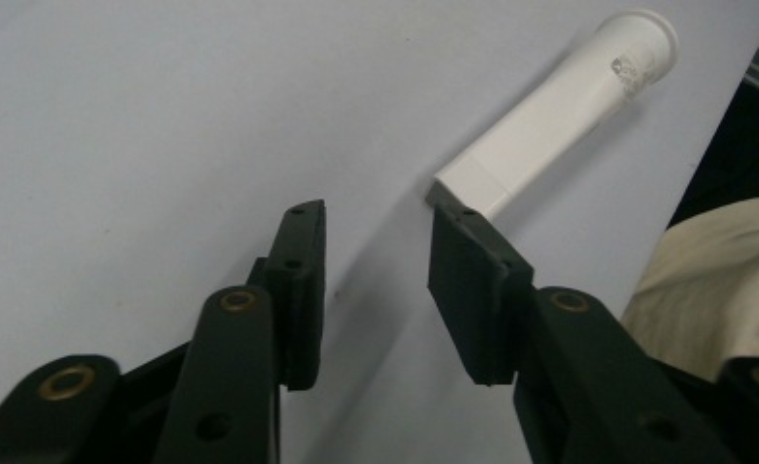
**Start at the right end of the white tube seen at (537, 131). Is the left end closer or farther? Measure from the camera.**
Closer.

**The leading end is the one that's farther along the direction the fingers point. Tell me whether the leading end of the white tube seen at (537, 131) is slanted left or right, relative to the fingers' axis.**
Right.

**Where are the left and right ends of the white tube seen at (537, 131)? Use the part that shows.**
(439, 215) and (665, 21)

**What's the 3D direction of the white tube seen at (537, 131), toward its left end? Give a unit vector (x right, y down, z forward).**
[-0.76, 0.64, -0.15]

